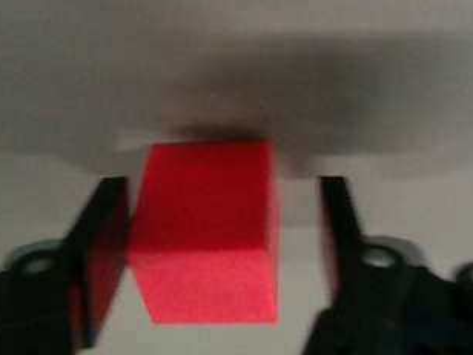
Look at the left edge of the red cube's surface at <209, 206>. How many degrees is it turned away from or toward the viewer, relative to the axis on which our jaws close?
Away from the viewer by 4°
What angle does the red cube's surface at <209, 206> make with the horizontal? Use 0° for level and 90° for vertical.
88°
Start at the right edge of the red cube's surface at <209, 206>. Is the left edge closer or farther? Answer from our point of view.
Farther
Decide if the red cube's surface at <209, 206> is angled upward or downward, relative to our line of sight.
Upward
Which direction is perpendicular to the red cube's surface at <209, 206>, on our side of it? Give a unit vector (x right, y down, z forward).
[-0.11, -0.64, -0.76]
